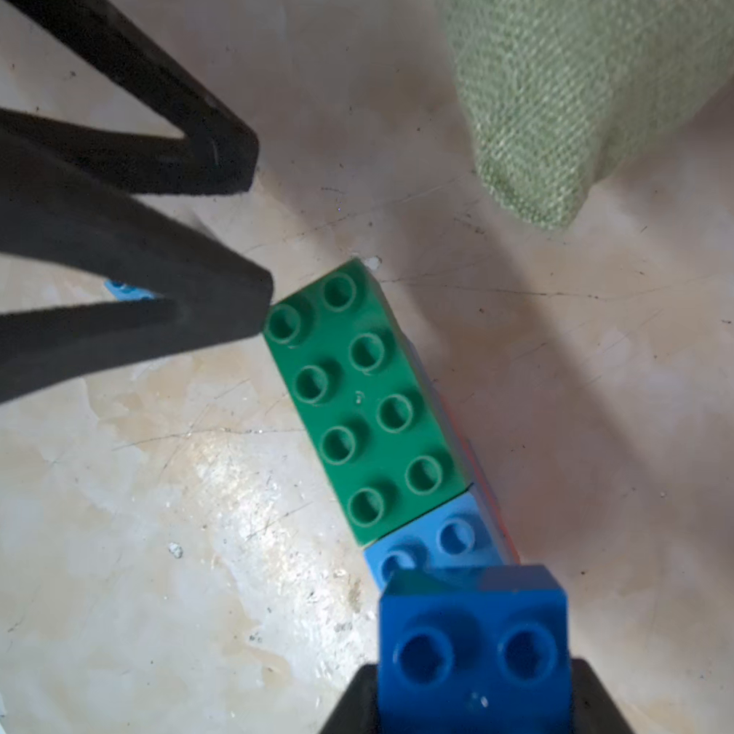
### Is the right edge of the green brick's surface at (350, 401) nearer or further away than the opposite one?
nearer

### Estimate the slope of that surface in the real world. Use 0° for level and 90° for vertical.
2°

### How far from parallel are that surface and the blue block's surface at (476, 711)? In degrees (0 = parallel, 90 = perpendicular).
7°

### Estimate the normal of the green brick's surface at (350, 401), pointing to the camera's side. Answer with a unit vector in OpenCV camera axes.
[-0.25, -0.15, -0.96]

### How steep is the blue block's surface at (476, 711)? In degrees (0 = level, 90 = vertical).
8°

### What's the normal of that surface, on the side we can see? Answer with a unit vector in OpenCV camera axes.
[-0.17, -0.24, -0.96]

